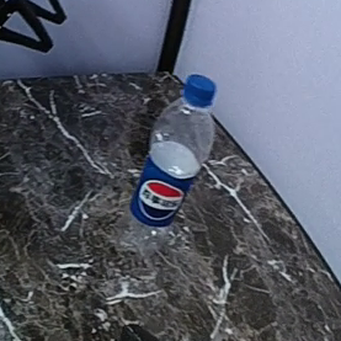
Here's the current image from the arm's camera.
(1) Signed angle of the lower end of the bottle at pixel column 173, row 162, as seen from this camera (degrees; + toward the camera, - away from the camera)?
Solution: -31
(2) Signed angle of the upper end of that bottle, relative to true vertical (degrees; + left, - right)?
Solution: 1
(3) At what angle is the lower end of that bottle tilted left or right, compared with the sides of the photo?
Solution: Left by 22°.
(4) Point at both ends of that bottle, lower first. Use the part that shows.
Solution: column 137, row 245 and column 204, row 76
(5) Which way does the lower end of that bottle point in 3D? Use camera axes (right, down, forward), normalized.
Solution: x=-0.34, y=0.79, z=0.50
